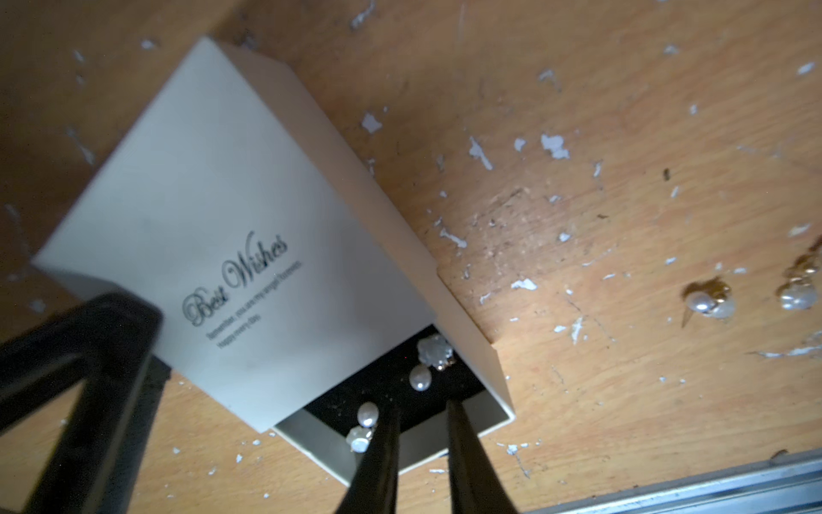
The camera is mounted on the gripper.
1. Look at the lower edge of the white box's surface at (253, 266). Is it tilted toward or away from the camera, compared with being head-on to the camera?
Away from the camera.
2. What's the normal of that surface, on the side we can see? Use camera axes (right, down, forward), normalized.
(-0.01, 0.41, -0.91)
